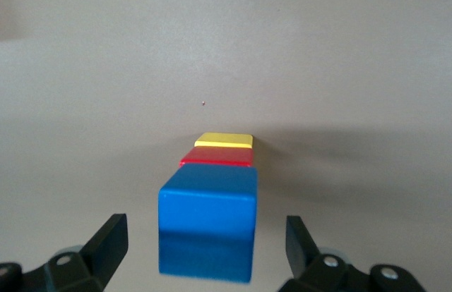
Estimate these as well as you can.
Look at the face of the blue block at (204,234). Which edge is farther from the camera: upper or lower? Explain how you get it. Normal (right, down, forward): x=-0.11, y=0.16, z=-0.98
Result: The lower edge.
